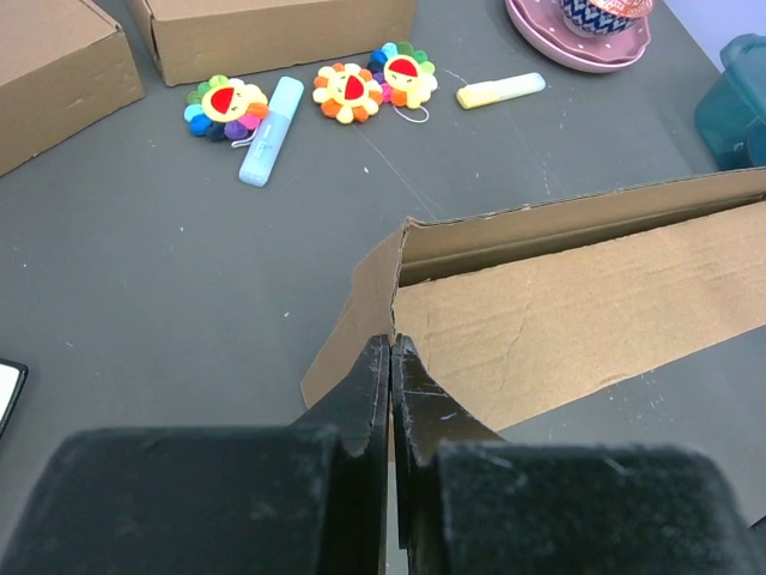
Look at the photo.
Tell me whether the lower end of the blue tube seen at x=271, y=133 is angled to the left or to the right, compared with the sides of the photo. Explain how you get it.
Ends: lower x=249, y=185; upper x=295, y=78
Result: Left
